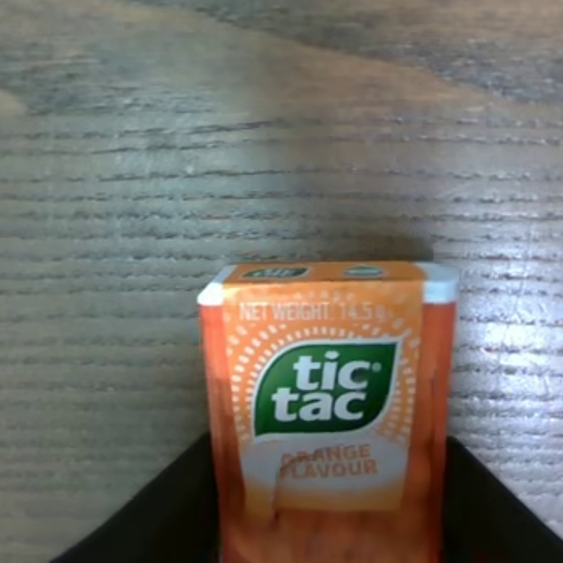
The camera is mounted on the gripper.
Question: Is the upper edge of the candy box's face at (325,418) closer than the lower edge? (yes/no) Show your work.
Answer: Normal (right, down, forward): (-0.08, 0.21, -0.97)
Result: Yes.

